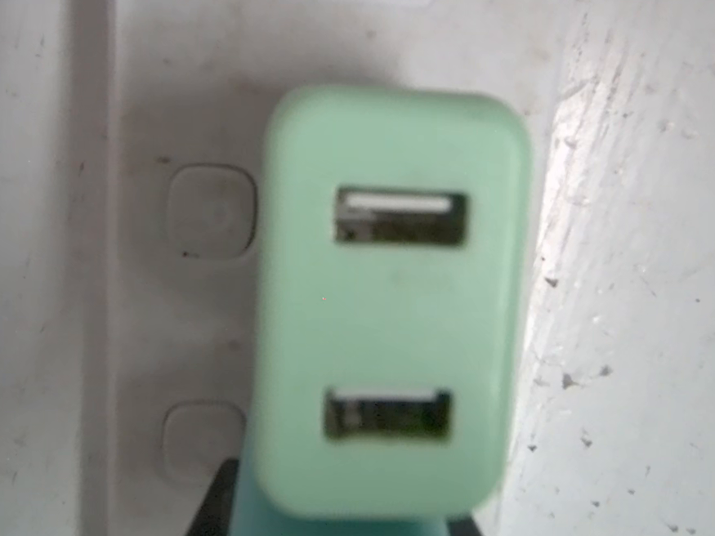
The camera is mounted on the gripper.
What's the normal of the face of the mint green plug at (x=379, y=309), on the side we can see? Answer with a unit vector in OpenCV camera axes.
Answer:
x=0.10, y=0.32, z=-0.94
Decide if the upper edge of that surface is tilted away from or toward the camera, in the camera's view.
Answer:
toward
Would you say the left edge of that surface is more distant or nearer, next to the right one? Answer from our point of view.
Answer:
nearer
